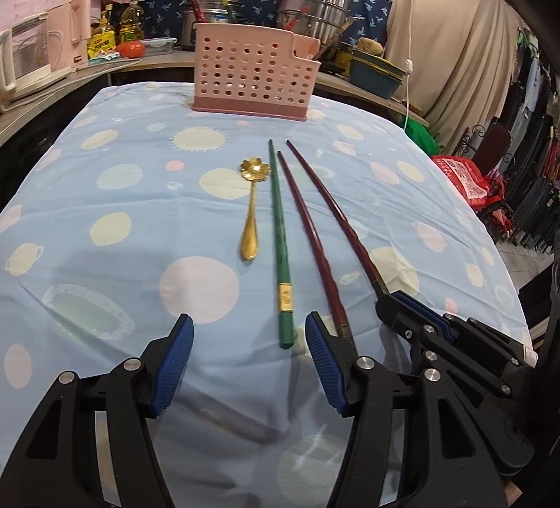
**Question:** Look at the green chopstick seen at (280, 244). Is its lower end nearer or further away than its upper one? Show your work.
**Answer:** Ends: lower (287, 349); upper (270, 139)
Axis, upper to lower (right, down, forward): x=0.06, y=0.79, z=-0.62
Result: Nearer

